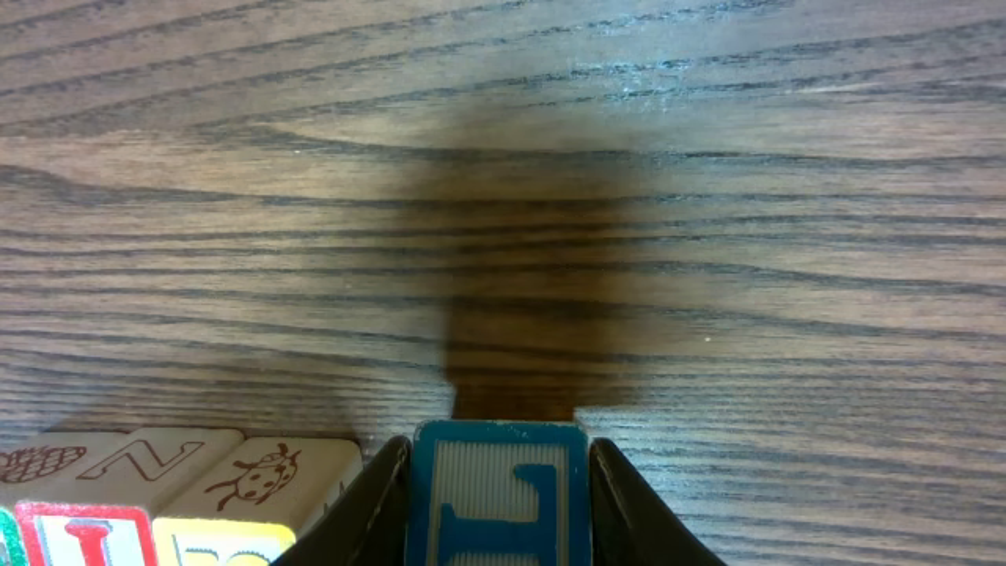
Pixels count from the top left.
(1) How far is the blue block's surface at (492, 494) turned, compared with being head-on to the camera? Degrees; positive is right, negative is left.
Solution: -2
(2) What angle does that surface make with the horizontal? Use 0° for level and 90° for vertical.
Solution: 37°
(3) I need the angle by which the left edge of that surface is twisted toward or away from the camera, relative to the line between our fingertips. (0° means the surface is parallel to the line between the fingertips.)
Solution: 1° away
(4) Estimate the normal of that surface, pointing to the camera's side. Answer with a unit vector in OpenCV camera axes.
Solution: x=-0.01, y=-0.42, z=-0.91
